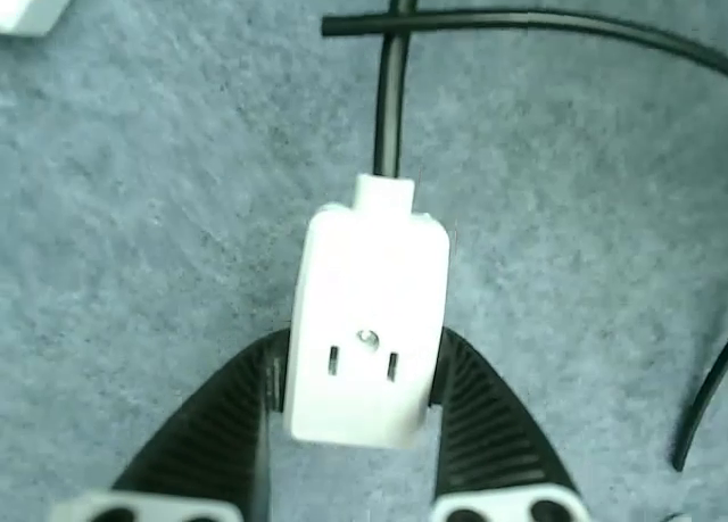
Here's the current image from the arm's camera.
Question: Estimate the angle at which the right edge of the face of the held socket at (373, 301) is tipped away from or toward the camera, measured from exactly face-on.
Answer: away by 2 degrees

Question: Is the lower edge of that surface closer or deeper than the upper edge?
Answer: deeper

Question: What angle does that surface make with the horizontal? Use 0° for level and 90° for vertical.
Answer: 14 degrees

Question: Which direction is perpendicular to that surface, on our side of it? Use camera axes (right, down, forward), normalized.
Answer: (0.02, 0.14, -0.99)

